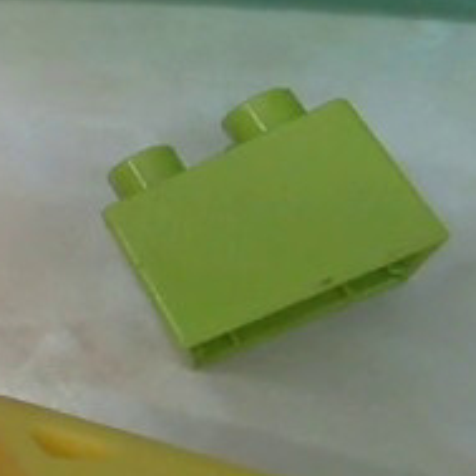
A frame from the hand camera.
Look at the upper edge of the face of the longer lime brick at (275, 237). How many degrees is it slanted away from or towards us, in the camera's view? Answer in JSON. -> {"direction": "away", "degrees": 10}
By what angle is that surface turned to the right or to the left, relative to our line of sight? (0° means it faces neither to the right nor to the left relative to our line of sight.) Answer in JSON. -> {"direction": "right", "degrees": 3}
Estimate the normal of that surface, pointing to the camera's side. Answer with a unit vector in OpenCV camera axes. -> x=0.02, y=-0.18, z=-0.98
